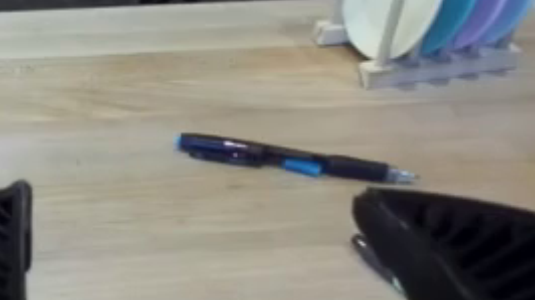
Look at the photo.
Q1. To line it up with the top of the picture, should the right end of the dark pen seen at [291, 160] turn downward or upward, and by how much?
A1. Turn it 8 degrees upward

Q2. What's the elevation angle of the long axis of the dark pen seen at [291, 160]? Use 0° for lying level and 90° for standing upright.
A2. 0 degrees

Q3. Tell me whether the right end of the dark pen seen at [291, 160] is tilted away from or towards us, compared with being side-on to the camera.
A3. Away from us

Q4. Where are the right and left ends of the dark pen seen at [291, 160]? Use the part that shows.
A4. [417, 178] and [178, 143]

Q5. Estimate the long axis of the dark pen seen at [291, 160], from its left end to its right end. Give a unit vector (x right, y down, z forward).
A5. (0.98, 0.15, 0.11)

